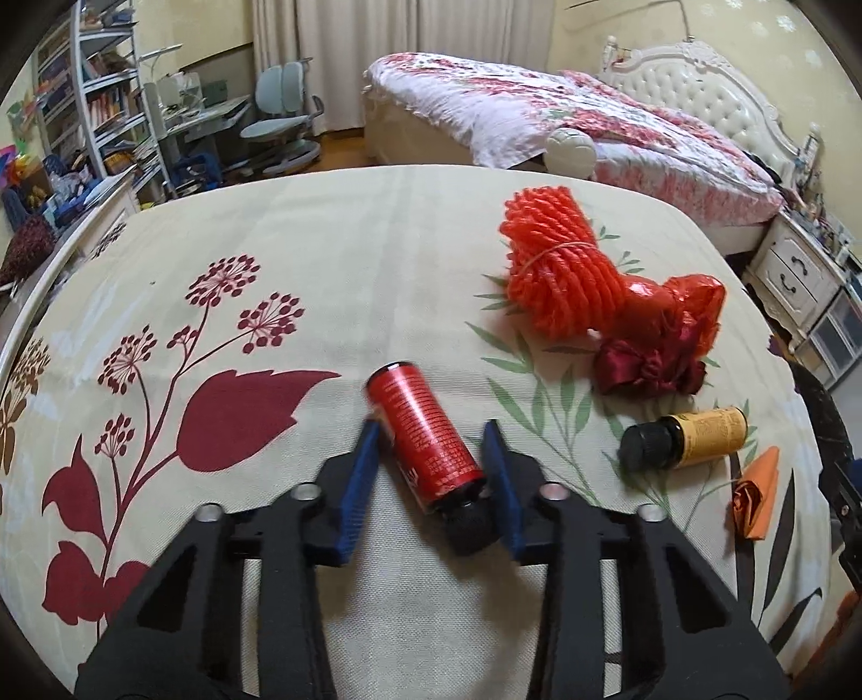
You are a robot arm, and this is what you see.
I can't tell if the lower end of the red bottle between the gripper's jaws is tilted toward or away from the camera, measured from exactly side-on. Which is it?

toward the camera

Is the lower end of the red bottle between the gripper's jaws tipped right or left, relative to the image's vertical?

right

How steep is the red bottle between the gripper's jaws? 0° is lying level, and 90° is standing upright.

2°

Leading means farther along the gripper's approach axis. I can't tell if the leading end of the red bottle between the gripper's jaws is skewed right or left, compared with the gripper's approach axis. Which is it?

left

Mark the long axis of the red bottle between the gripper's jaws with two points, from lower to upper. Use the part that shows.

(486, 546) and (384, 366)

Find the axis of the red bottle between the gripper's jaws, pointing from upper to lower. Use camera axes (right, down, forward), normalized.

x=0.46, y=0.73, z=-0.51

